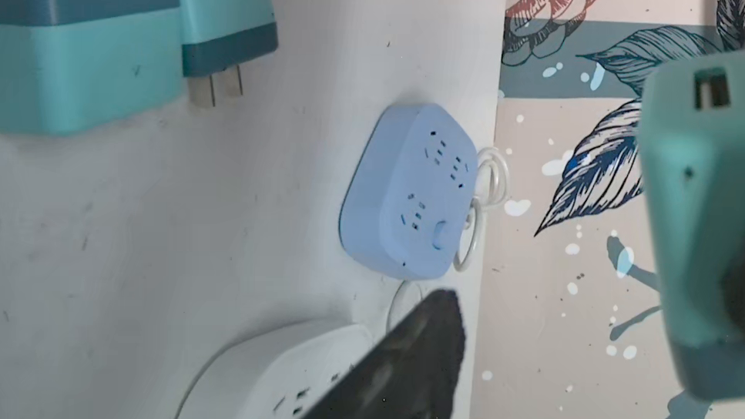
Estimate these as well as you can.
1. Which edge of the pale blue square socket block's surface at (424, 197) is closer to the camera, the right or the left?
The left edge
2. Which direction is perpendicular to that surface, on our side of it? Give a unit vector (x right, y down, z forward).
x=0.79, y=0.07, z=-0.60
